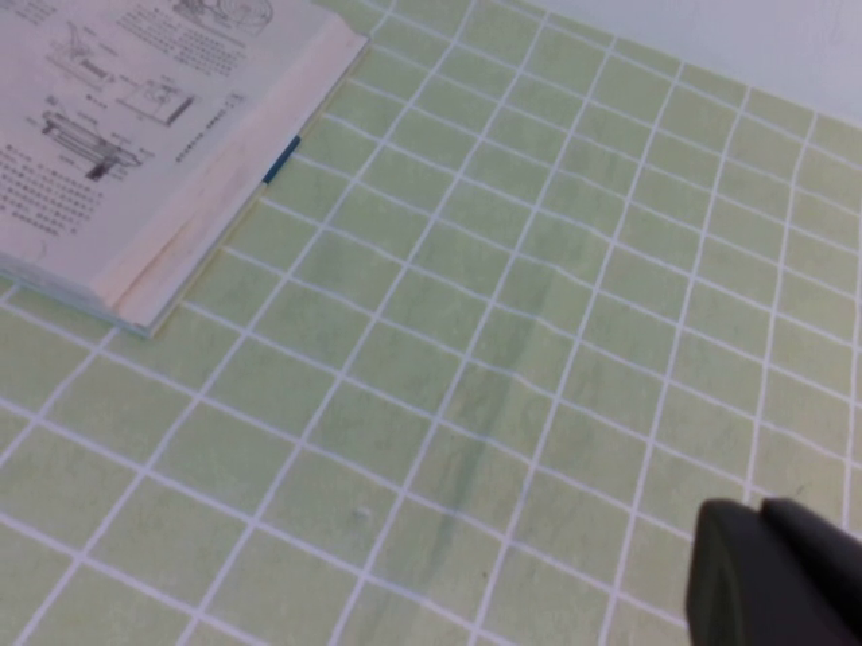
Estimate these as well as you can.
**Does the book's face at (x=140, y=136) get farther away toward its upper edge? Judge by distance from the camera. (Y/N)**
Y

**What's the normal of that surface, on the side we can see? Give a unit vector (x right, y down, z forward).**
[0.33, -0.55, -0.76]

